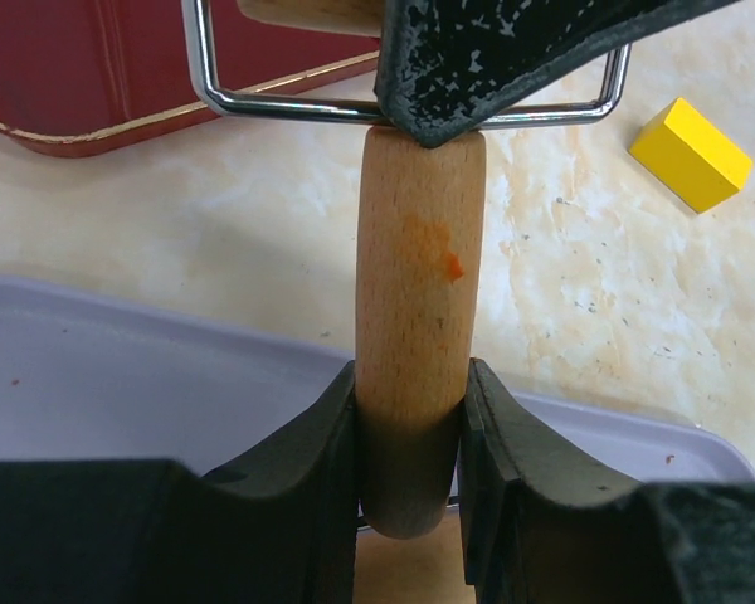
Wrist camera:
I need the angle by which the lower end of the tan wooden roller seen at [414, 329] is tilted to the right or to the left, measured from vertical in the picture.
4 degrees left

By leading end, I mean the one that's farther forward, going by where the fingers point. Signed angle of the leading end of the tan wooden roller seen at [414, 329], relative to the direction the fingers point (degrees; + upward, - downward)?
64

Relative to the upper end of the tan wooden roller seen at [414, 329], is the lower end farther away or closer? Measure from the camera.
farther away

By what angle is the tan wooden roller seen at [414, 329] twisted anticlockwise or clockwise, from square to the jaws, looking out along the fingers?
4 degrees clockwise

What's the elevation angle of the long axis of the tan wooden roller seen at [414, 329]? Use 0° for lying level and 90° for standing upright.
42 degrees

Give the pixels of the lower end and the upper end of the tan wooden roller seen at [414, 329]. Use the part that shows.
[400, 537] and [428, 129]

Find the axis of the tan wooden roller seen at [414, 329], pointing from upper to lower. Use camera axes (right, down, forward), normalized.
(-0.03, 0.91, 0.40)

